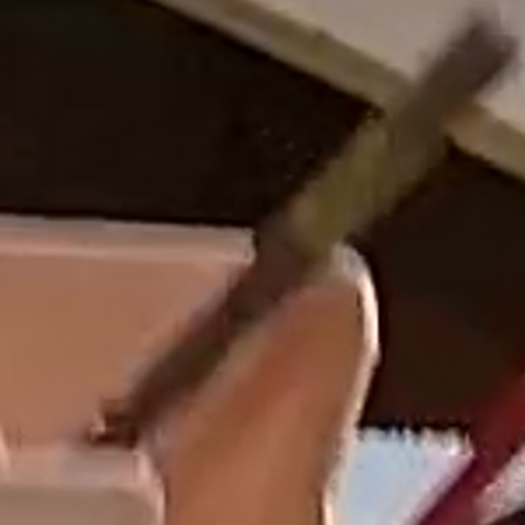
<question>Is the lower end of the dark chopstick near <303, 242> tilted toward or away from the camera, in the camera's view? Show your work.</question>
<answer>Ends: lower <97, 454>; upper <507, 31>
Axis, upper to lower (right, down, forward): (-0.66, 0.68, 0.31)
Result: Away.</answer>
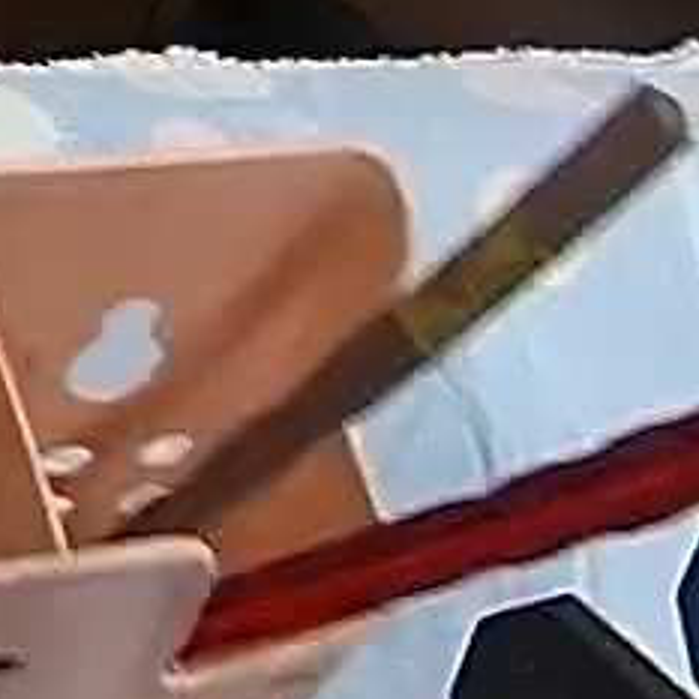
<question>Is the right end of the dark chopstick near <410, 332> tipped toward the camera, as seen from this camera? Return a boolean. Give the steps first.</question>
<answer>Ends: right <679, 103>; left <129, 547>
Axis, left to right (right, down, forward): (0.71, -0.54, -0.46)
Result: True</answer>
